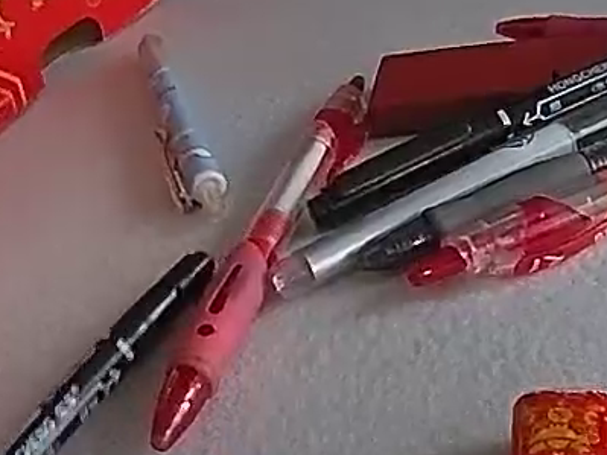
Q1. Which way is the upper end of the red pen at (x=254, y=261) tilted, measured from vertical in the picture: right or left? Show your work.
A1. Ends: upper (x=365, y=80); lower (x=153, y=447)
Result: Right

